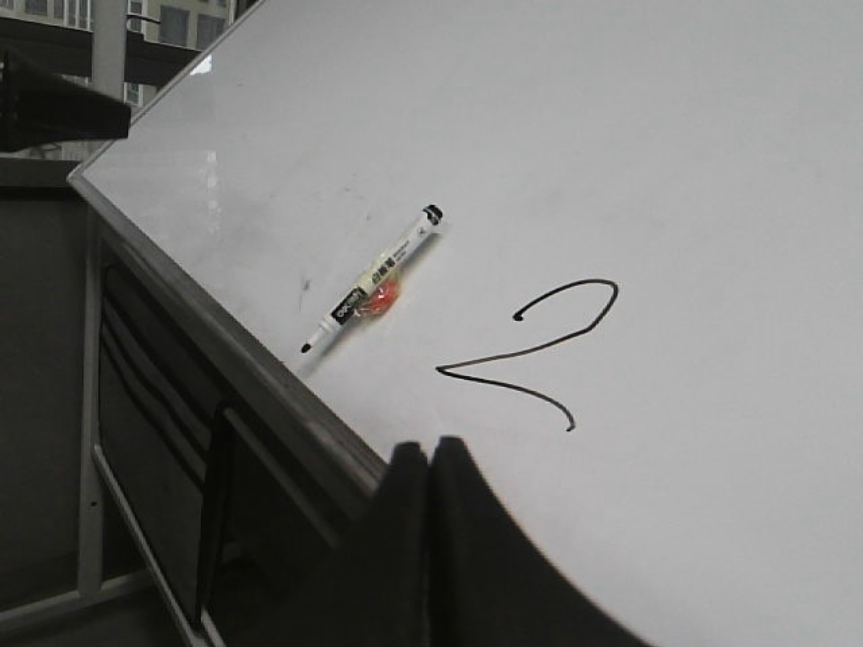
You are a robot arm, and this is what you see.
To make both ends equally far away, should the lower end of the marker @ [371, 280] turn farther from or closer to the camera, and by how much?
turn it 7° farther from the camera

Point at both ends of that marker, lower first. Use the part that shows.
[302, 352] and [438, 209]

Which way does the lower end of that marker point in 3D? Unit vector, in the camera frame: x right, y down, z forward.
x=-0.67, y=0.73, z=-0.14

